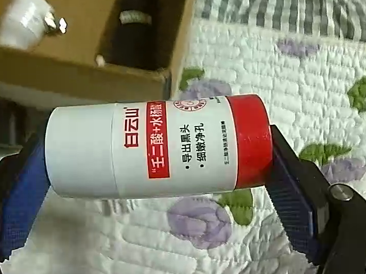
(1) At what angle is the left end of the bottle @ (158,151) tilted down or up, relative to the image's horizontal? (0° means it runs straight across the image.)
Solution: down by 2 degrees
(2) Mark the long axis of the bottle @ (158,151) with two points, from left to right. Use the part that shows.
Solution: (44,149) and (271,143)
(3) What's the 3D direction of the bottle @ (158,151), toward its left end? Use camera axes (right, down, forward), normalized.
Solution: x=-1.00, y=0.04, z=-0.03
